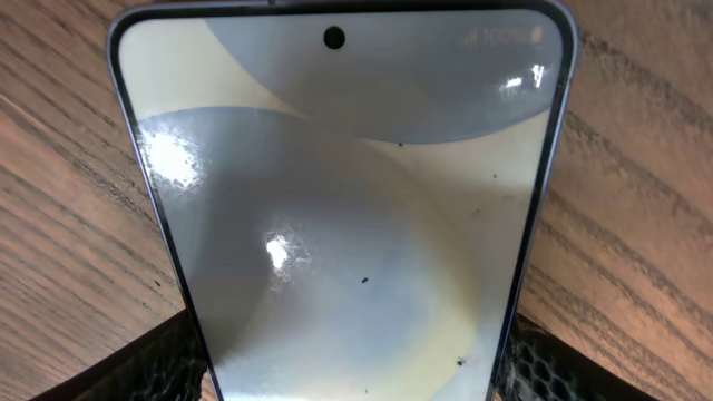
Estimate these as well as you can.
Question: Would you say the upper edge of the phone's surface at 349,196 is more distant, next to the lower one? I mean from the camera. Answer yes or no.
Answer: No

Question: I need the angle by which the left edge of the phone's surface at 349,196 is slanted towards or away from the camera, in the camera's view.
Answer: Away by 4 degrees

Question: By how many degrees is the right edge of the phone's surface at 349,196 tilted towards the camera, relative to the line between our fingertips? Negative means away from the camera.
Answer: 2

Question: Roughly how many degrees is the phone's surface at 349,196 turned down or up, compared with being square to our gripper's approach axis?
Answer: Down by 1 degree

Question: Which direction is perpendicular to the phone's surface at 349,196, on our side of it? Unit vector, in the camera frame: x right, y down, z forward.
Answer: x=-0.05, y=0.45, z=-0.89

